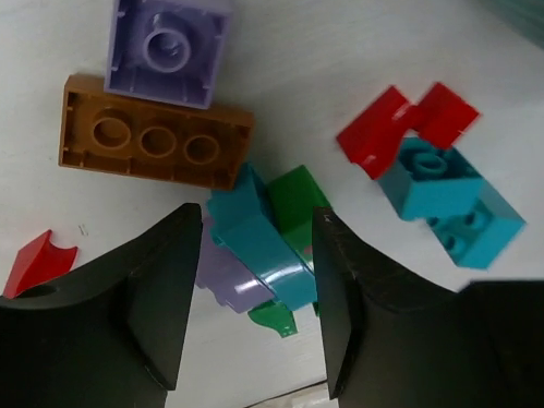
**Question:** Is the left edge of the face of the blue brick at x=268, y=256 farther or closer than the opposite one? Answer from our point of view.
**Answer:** Closer

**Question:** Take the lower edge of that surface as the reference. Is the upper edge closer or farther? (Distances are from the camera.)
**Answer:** Closer

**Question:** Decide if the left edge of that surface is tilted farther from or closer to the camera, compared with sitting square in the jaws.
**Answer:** Closer

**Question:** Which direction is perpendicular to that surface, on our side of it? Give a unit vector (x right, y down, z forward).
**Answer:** [0.18, 0.64, -0.74]

